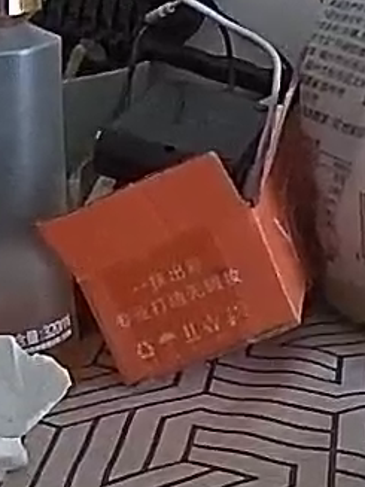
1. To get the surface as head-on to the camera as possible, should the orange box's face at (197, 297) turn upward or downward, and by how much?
turn it up by 23 degrees
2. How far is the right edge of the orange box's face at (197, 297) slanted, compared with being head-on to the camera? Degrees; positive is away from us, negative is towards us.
-4
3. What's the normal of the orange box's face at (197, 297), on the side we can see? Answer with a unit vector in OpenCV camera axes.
(-0.09, 0.34, -0.94)
